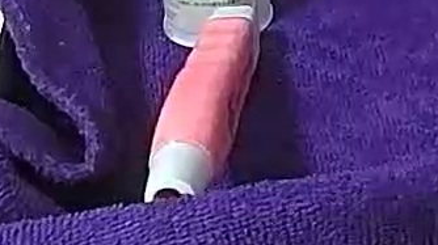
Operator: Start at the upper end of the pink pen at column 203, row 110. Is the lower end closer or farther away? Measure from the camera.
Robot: closer
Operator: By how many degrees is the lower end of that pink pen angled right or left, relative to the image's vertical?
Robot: 20° left
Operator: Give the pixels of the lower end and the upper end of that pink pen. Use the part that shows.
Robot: column 169, row 208 and column 240, row 13
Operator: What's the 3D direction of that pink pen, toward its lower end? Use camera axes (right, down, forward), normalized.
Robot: x=-0.14, y=0.47, z=-0.87
